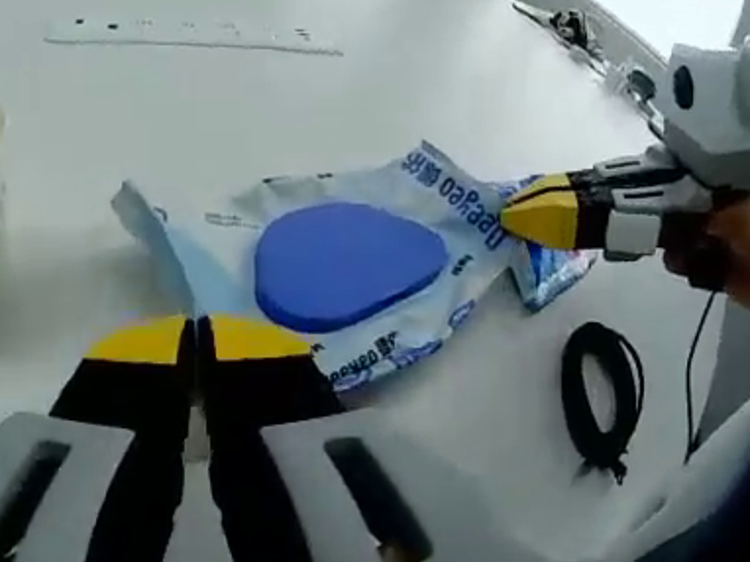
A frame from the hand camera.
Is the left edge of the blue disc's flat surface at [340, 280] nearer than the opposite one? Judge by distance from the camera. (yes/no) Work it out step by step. Normal (right, down, forward): (0.40, -0.59, -0.70)
Result: Yes
